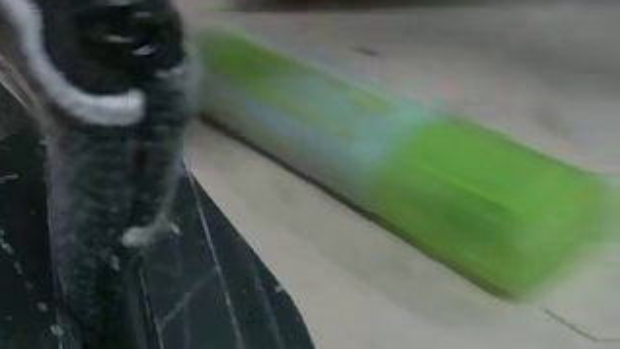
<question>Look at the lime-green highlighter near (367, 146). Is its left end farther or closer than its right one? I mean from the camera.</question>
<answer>farther</answer>
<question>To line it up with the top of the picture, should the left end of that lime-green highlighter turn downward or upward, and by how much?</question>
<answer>turn it down by 27°</answer>
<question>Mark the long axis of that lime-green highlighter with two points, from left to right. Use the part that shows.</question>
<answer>(188, 55) and (585, 258)</answer>
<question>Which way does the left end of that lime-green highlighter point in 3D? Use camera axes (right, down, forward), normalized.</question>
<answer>[-0.66, -0.42, 0.62]</answer>
